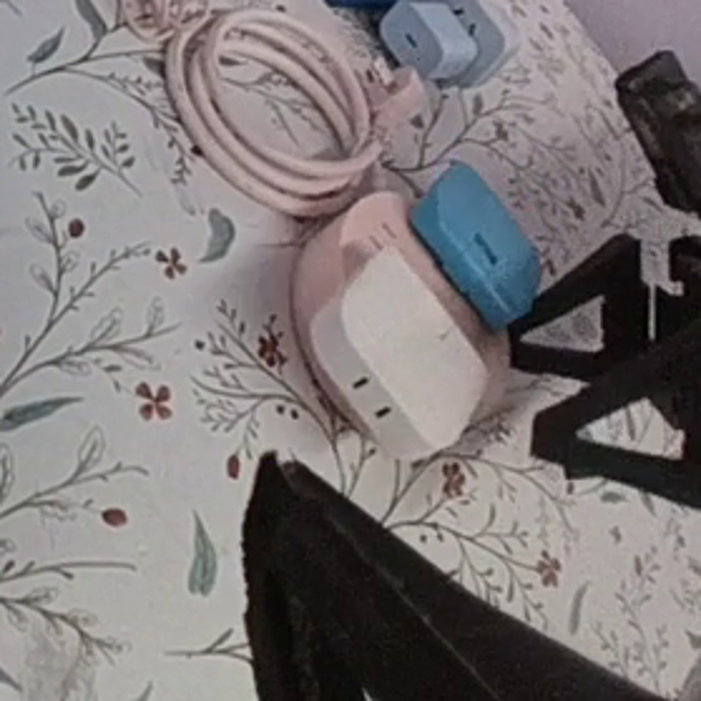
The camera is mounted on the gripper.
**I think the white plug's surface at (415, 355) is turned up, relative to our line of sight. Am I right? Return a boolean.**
True

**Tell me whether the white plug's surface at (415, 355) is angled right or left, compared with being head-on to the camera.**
Right

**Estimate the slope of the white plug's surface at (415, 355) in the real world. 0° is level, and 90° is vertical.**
11°

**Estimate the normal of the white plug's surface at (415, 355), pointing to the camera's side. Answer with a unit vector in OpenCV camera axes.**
(0.72, -0.21, -0.66)

